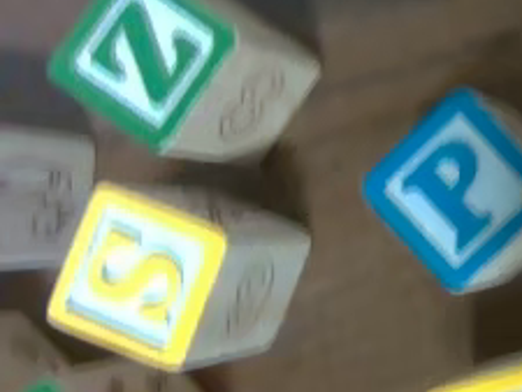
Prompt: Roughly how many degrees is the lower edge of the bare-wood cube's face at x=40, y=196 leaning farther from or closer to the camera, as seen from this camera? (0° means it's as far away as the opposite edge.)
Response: 7° farther

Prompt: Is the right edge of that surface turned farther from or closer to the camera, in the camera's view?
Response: Farther

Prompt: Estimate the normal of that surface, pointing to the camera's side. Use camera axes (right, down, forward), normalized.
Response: [0.83, 0.09, -0.55]

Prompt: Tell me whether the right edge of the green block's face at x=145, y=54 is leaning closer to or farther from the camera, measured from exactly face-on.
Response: Closer

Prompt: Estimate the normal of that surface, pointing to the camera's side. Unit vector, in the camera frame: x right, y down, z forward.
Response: [-0.56, -0.02, -0.83]

